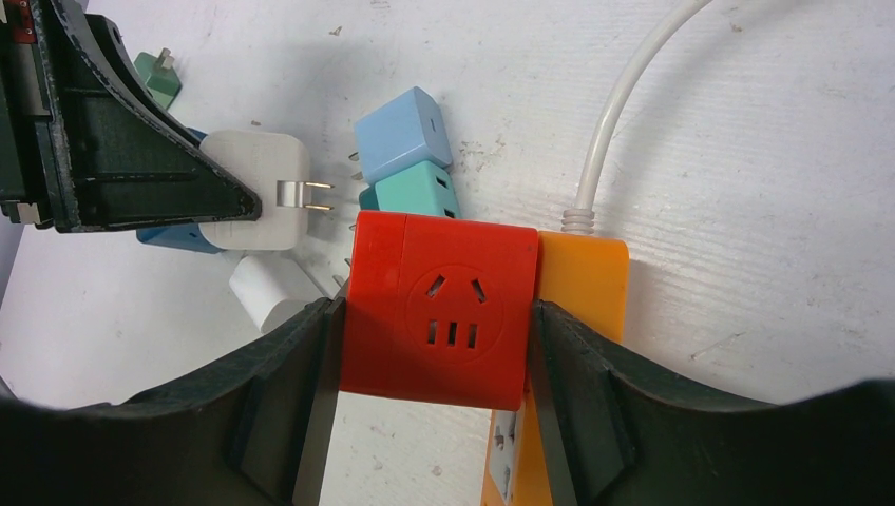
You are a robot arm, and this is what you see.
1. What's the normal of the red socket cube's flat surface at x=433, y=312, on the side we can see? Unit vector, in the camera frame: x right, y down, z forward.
[0.03, -0.05, -1.00]
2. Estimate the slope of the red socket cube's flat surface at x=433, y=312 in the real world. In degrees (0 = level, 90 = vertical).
32°
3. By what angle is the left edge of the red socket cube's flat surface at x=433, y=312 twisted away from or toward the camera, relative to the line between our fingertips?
1° toward
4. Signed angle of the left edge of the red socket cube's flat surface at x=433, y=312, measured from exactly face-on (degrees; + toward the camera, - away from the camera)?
0
